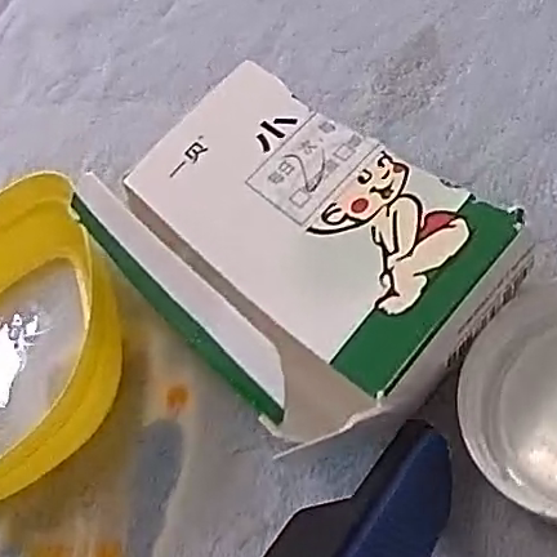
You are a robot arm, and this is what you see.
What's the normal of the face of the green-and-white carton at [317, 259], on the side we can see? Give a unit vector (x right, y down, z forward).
[-0.43, -0.52, -0.73]
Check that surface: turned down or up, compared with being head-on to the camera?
Up.
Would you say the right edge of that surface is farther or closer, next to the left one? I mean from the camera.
Closer.
